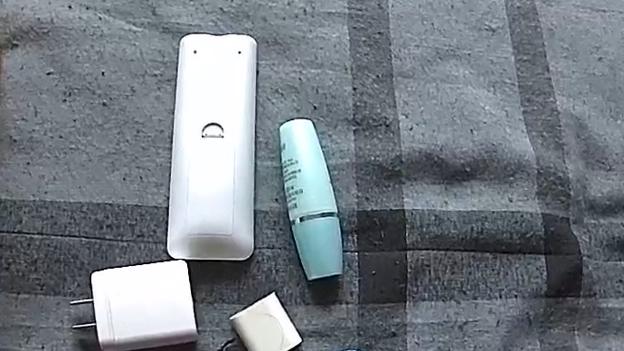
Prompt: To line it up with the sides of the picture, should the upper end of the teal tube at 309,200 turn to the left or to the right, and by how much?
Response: Turn it right by 10 degrees.

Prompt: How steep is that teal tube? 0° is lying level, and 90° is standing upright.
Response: 4 degrees.

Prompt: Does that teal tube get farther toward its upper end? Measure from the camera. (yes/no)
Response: Yes.

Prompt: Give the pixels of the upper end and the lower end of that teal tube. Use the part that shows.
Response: 294,119 and 324,282

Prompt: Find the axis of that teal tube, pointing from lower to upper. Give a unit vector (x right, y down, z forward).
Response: (-0.18, -0.96, 0.21)

